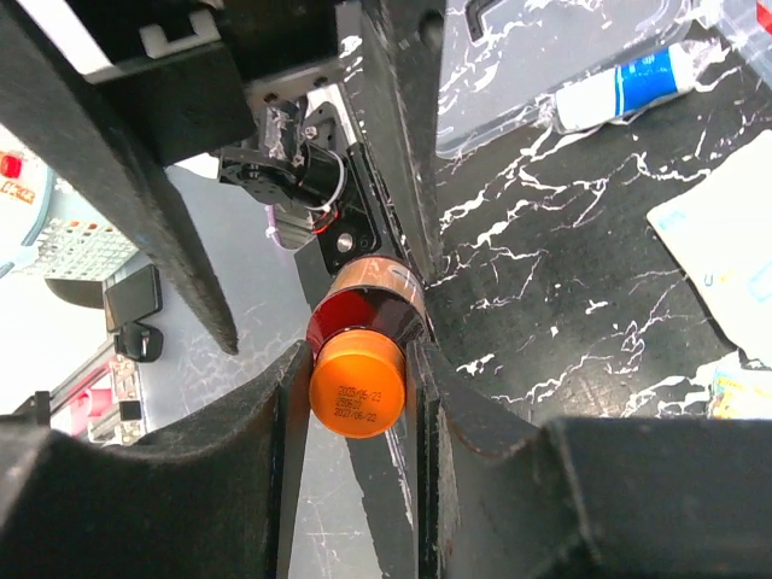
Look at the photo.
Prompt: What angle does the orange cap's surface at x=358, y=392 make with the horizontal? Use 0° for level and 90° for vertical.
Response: 42 degrees

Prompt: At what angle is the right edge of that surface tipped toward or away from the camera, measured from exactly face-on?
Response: 7 degrees toward the camera

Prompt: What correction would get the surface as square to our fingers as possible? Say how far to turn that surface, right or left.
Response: turn it 5 degrees right

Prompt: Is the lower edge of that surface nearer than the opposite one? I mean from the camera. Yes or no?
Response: no

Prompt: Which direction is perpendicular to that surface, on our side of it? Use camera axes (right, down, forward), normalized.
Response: (-0.05, 0.28, -0.96)

